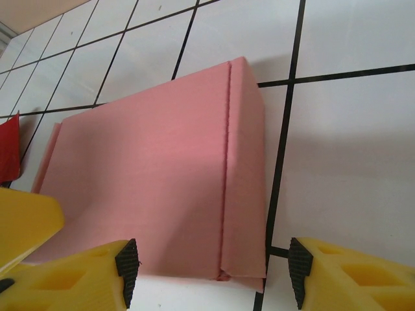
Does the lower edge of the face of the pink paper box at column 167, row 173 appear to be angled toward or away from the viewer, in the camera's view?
Toward.

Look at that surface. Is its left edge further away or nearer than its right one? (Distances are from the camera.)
Further away.

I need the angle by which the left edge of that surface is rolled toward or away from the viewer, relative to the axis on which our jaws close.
Away by 28 degrees.

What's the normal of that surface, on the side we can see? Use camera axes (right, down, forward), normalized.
(-0.48, -0.35, -0.80)

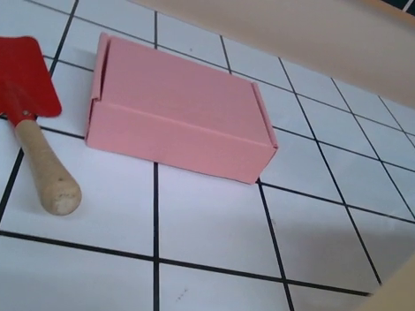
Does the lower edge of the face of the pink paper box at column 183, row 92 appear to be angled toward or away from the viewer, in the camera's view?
Toward.

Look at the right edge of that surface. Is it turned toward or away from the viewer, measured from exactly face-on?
Away.

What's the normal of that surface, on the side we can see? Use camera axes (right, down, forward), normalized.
(0.40, -0.70, -0.59)

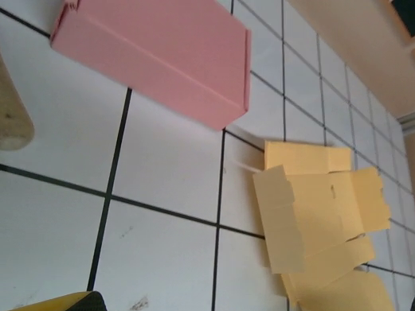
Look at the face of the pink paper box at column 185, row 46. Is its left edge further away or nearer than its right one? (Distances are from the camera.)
Nearer.

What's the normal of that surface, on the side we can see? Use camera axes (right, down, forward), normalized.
(0.61, -0.31, -0.72)

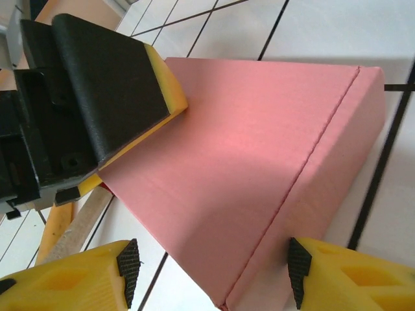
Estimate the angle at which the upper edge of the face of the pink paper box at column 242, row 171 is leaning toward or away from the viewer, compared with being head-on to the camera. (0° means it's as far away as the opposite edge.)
Away by 26 degrees.

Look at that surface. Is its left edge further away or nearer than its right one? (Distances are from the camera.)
Further away.

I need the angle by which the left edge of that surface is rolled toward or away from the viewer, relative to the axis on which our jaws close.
Away by 34 degrees.

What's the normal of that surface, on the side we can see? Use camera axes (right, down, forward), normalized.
(-0.57, -0.44, -0.69)

